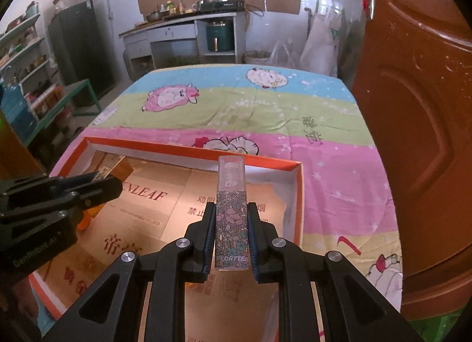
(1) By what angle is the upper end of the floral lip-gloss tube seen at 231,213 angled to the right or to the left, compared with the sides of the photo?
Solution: Left by 1 degree.
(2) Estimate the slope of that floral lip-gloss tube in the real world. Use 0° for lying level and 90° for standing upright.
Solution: 6 degrees.
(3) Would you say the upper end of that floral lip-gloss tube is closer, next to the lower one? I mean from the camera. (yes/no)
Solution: No.
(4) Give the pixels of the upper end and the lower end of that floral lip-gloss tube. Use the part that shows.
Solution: 231,155 and 232,270
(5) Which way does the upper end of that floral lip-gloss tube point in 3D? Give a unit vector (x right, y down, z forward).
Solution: (-0.02, -0.85, 0.53)
